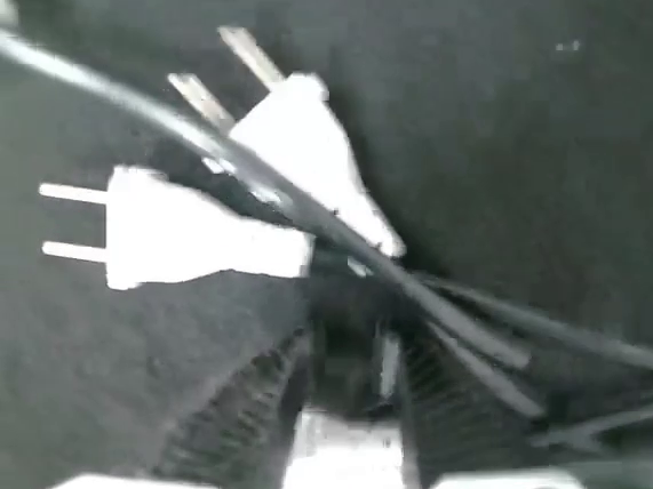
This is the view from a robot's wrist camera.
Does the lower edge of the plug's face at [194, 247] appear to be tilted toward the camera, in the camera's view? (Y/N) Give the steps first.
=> Normal (right, down, forward): [-0.01, 0.42, -0.91]
Result: N
